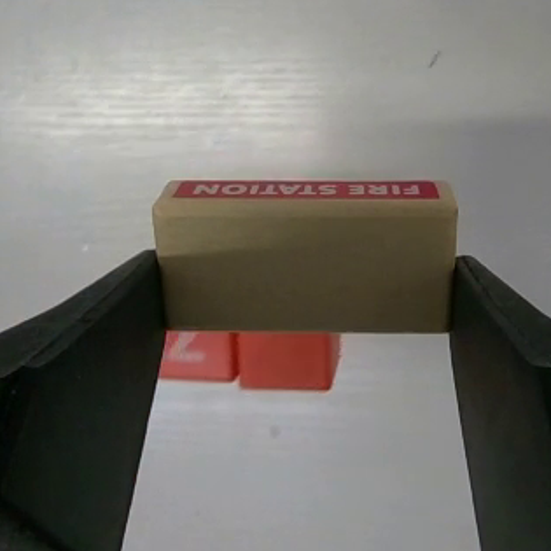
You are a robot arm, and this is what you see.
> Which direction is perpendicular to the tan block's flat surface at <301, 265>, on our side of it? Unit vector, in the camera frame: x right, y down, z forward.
[-0.14, 0.45, -0.88]
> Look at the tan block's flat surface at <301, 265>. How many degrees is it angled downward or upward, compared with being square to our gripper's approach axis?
31 deg upward
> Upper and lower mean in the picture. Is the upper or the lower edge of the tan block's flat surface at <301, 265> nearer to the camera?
The upper edge
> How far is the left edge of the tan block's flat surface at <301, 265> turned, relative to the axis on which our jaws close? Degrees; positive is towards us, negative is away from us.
-3
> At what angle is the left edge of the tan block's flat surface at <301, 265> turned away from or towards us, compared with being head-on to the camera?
7 deg away from us
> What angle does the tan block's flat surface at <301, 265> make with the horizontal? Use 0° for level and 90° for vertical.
11 deg
